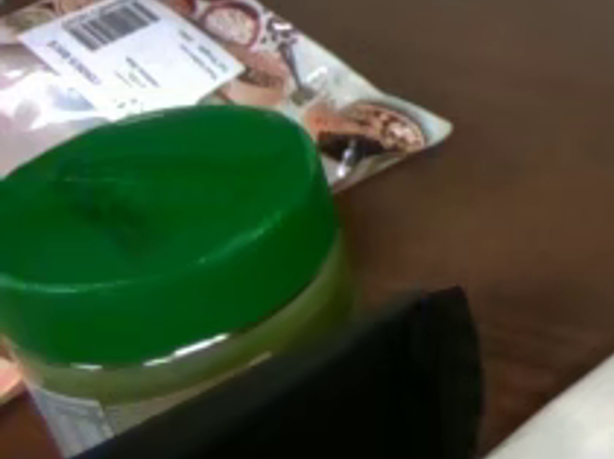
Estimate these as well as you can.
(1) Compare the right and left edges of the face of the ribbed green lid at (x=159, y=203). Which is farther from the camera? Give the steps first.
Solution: Normal (right, down, forward): x=-0.21, y=-0.74, z=-0.63
Result: left
